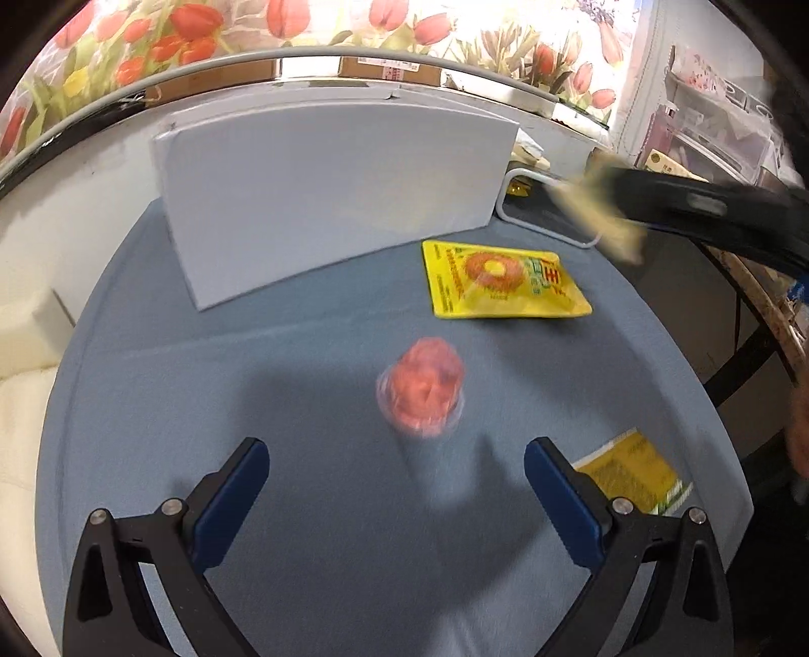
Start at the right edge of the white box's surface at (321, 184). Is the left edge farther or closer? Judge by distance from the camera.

Closer.

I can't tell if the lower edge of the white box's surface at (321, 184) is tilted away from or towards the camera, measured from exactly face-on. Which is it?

Away from the camera.

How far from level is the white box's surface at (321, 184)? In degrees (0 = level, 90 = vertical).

90°.

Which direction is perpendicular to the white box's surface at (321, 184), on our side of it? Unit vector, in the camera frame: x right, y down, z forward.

[0.58, 0.66, -0.48]

